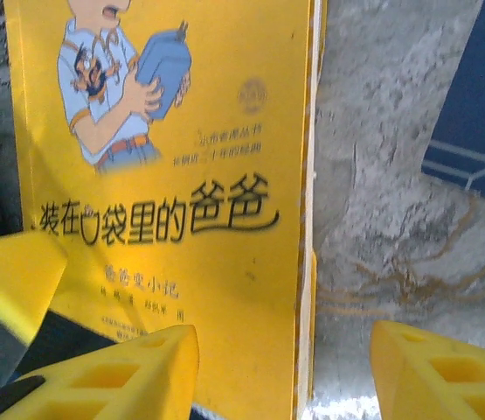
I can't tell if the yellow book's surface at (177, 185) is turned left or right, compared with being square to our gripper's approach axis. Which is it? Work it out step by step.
Normal (right, down, forward): [-0.54, 0.09, -0.84]
Fingers: [0.10, -0.43, 0.90]
Result: Left.
